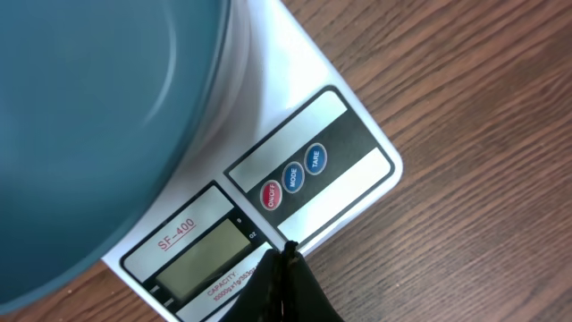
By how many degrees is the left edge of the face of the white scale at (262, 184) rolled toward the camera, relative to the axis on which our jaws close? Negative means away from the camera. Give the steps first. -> Normal (right, down, forward): [0.04, 0.17, -0.98]
Line between the fingertips: [1.00, 0.01, 0.00]
Result: 3
